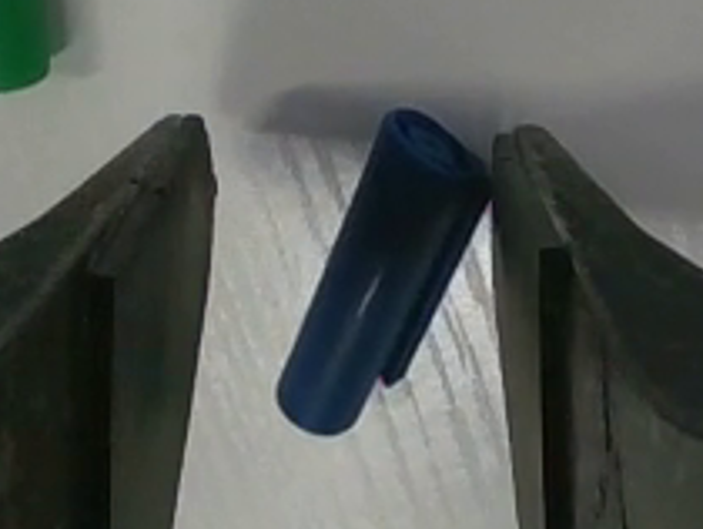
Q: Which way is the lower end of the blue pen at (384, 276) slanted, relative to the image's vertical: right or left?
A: left
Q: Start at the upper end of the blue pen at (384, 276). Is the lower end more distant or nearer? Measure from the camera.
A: more distant
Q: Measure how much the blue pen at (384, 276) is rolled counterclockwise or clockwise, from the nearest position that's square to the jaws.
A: clockwise by 27°
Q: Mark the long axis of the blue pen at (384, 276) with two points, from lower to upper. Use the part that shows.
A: (307, 430) and (457, 129)
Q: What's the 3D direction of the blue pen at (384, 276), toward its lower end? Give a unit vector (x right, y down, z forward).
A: (-0.39, 0.79, 0.47)
